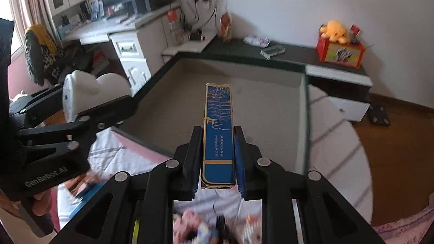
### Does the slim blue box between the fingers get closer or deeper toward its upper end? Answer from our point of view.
deeper

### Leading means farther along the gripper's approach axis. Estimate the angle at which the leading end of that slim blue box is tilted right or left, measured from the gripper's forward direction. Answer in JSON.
{"direction": "right", "degrees": 2}

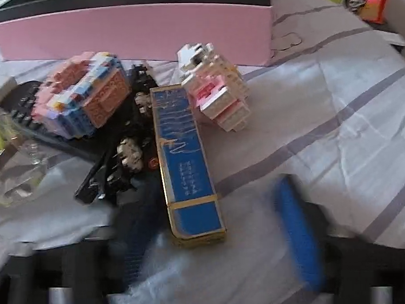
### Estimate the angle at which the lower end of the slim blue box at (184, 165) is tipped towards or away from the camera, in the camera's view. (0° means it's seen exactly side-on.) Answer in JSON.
{"direction": "towards", "degrees": 33}

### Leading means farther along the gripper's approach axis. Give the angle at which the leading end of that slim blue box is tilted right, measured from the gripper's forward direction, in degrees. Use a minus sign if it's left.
-18

